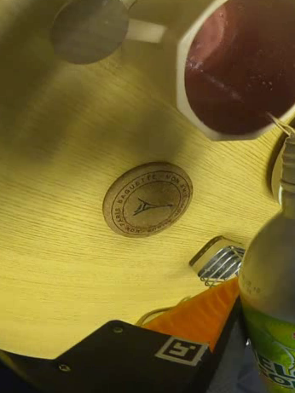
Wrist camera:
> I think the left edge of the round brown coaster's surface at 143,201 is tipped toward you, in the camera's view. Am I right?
yes
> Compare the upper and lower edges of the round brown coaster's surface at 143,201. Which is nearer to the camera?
upper
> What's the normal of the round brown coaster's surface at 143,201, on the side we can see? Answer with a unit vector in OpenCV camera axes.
[0.40, 0.58, -0.71]
